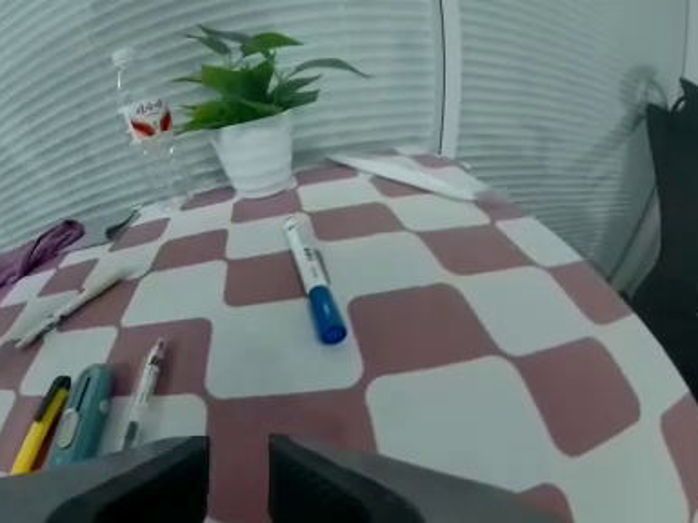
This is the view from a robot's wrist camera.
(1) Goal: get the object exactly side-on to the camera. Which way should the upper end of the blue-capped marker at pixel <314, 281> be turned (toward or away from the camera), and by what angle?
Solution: Turn it 52° toward the camera.
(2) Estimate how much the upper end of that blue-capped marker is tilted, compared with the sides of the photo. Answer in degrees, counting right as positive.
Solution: -21
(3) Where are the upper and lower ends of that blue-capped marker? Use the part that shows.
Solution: <289, 218> and <337, 344>
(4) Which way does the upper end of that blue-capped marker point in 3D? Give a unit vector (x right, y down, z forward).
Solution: x=-0.33, y=-0.58, z=0.75
